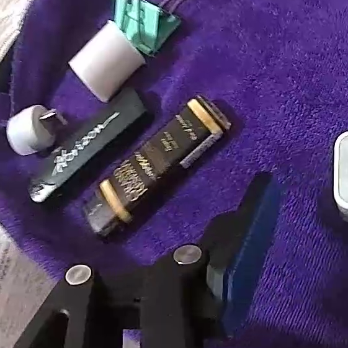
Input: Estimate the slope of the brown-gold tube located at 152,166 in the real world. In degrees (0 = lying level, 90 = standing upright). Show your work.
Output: Ends: left 88,225; right 219,108
Axis, right to left (right, down, forward): x=-0.75, y=0.65, z=0.13
Up: x=-0.44, y=-0.32, z=-0.84
Result: 1°
